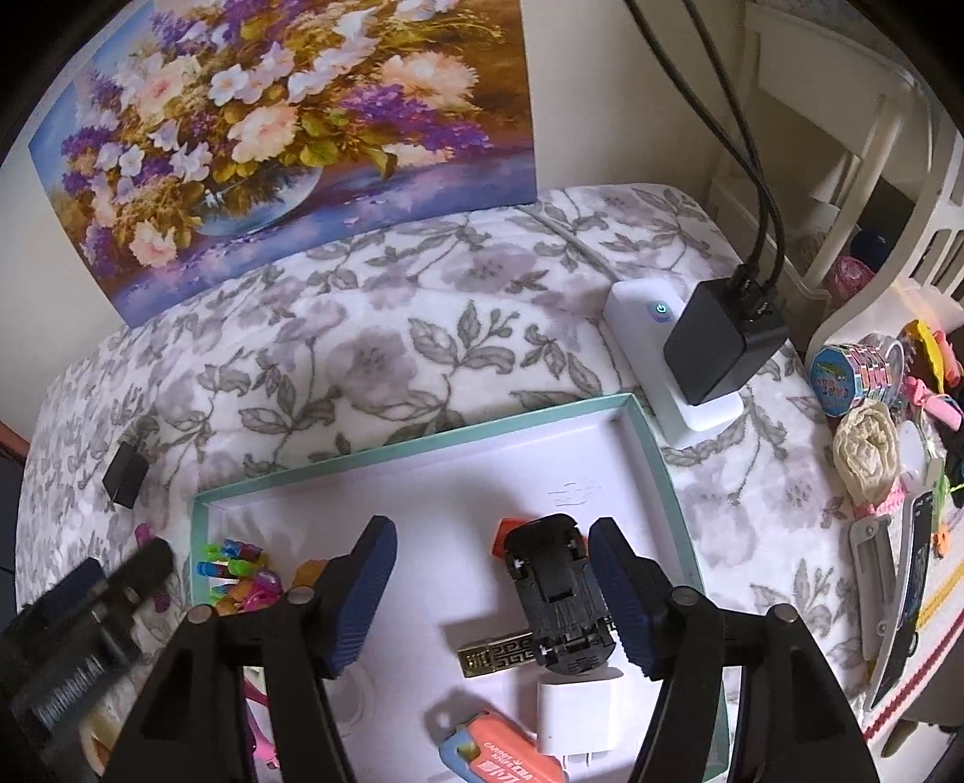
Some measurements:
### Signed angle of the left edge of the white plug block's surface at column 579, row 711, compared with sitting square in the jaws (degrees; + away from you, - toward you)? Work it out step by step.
Normal (right, down, forward): x=-0.10, y=-0.48, z=-0.87
Line between the fingertips: x=1.00, y=0.00, z=-0.02
Result: 5

